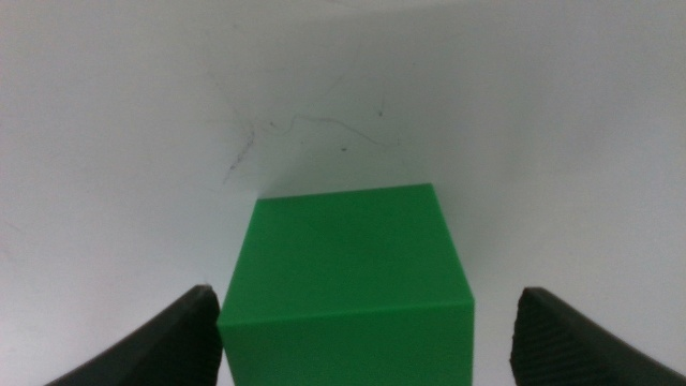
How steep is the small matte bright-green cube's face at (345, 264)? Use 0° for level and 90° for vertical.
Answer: 90°
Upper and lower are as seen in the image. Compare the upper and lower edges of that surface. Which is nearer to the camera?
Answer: lower
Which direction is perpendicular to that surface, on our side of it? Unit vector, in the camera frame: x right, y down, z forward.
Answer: [-0.08, -0.89, -0.46]
